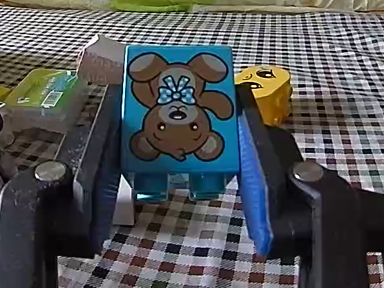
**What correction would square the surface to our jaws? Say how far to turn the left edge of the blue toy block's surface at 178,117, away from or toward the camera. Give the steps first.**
Normal (right, down, forward): [0.04, -0.23, -0.97]
Line between the fingertips: [1.00, -0.01, 0.04]
Result: 0°

